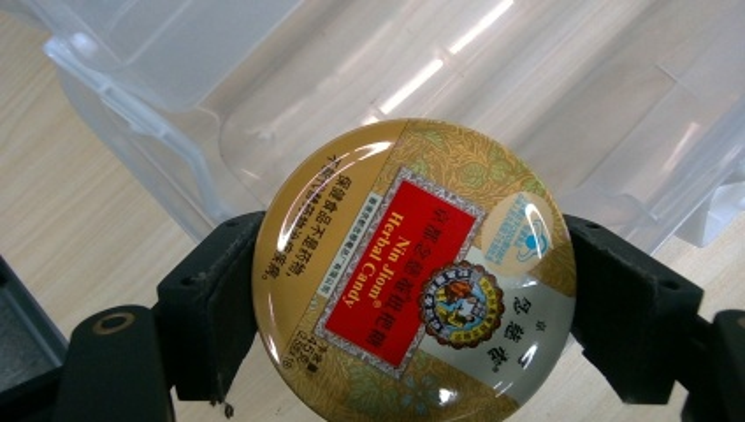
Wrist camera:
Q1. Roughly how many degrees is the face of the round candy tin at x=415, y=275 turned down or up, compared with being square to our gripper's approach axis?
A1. up by 22°

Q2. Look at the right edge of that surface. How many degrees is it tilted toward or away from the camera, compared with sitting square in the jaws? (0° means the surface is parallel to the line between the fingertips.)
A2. 0°

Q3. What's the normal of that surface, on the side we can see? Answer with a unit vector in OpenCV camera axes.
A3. (-0.01, -0.07, -1.00)

